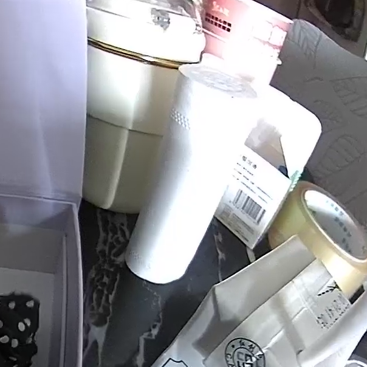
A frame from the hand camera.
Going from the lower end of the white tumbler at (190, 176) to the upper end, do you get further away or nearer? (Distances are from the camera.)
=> Nearer
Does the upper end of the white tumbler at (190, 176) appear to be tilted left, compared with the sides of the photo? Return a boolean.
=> False
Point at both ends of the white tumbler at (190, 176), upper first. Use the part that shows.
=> (225, 70) and (144, 279)
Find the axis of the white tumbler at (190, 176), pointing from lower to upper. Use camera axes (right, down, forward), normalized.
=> x=0.35, y=-0.79, z=-0.50
